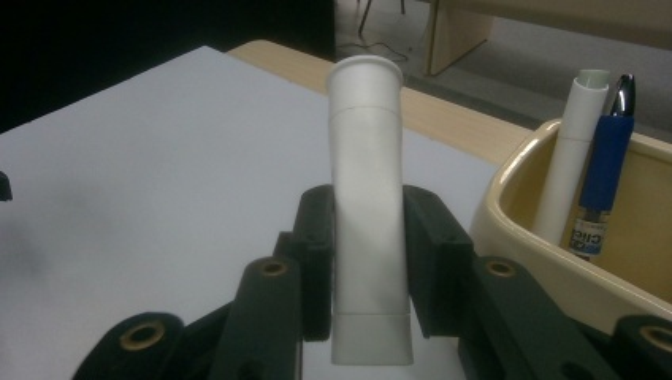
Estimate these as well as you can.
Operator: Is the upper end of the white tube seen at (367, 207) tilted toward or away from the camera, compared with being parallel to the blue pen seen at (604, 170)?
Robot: Away.
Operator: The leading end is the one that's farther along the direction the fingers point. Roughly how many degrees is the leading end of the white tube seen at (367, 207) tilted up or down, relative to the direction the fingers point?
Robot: Up by 53°.
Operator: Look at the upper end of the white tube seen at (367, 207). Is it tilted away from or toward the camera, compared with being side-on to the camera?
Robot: Away.
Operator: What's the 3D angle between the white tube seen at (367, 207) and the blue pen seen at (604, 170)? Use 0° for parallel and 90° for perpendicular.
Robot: 34°.
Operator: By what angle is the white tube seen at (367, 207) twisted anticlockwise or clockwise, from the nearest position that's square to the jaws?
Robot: 0°.
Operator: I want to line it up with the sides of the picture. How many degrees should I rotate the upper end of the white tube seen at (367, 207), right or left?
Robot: Turn it right by 2°.
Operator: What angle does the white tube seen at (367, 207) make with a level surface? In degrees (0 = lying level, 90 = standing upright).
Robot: 25°.
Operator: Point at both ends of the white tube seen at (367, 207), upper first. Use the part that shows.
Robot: (361, 56) and (372, 365)
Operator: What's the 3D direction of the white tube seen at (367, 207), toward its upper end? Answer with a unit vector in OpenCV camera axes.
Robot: (0.00, -0.94, 0.33)
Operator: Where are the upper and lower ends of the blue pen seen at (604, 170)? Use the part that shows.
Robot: (629, 75) and (581, 257)
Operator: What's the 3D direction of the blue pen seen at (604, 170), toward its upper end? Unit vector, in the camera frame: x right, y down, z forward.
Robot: (0.06, -0.97, -0.24)
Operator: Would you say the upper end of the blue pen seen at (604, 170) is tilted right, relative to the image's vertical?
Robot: Yes.
